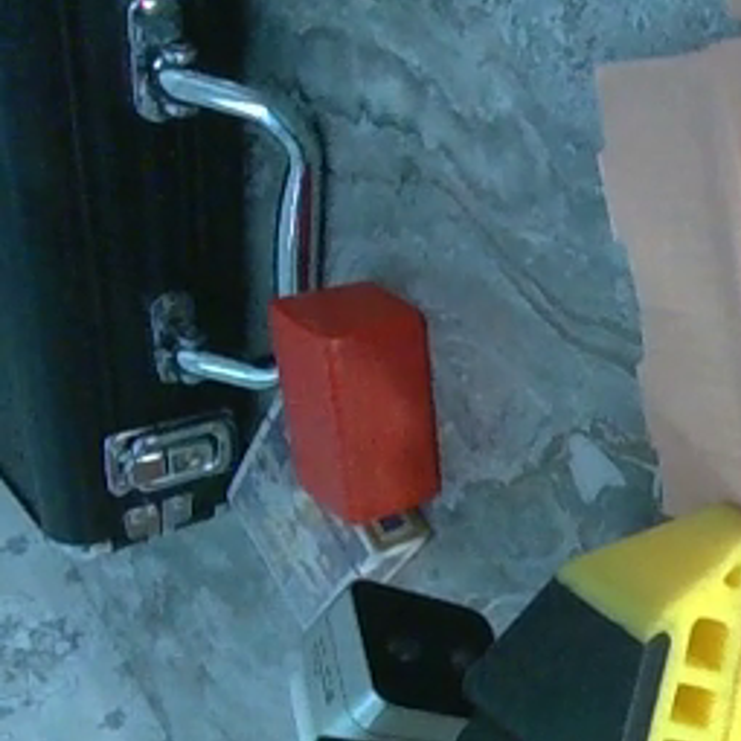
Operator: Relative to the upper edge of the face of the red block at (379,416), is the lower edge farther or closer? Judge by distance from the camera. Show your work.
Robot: Normal (right, down, forward): [0.49, 0.34, -0.80]
Result: farther
